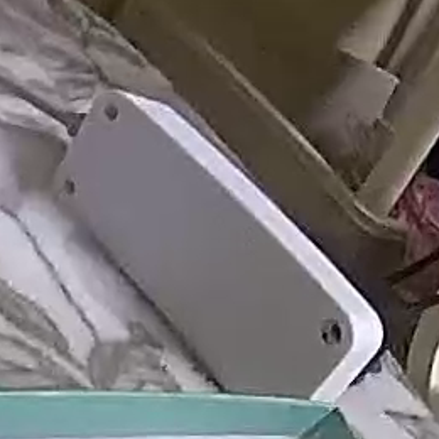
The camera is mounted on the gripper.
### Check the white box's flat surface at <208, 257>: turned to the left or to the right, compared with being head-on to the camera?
to the left

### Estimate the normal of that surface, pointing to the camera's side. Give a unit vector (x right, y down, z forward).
x=-0.48, y=-0.04, z=-0.88

